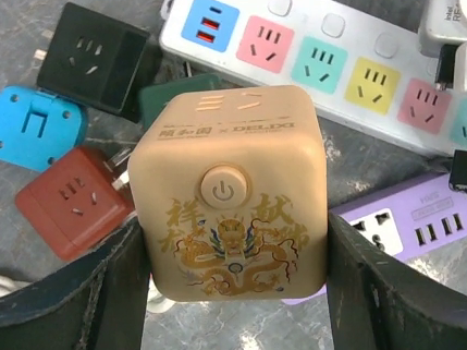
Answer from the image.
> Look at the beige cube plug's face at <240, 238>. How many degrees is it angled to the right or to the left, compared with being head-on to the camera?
6° to the left
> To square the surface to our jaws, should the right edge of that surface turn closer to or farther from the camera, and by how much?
turn it 4° farther from the camera
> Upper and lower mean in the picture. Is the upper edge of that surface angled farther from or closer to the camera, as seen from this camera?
closer to the camera
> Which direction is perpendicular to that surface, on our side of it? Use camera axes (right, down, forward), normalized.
(-0.10, 0.42, -0.90)
